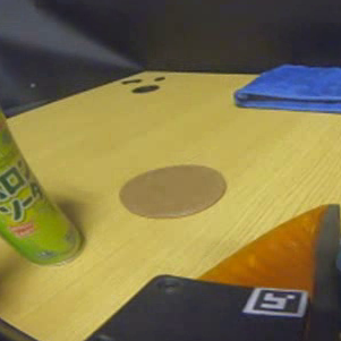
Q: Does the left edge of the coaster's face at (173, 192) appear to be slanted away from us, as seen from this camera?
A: yep
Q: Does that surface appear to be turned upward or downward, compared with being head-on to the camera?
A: upward
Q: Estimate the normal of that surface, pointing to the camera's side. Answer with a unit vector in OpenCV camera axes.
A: [-0.23, -0.85, -0.46]
